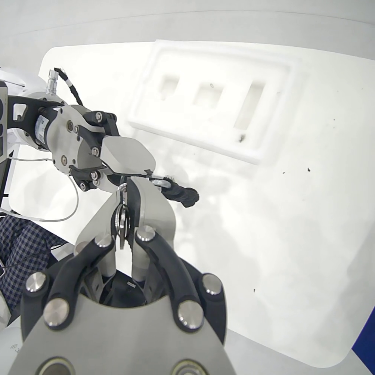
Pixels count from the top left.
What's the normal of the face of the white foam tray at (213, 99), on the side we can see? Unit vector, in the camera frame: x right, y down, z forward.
(-0.10, -0.06, -0.99)
